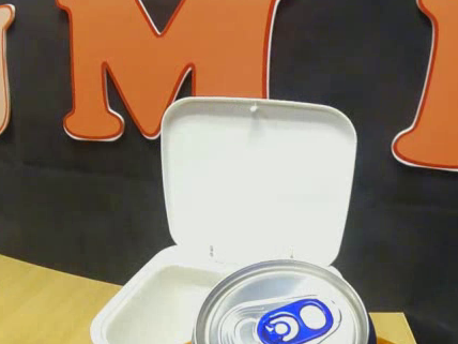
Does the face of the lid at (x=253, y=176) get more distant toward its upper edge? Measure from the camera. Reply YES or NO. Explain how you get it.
Normal (right, down, forward): x=-0.26, y=0.29, z=-0.92
Result: NO
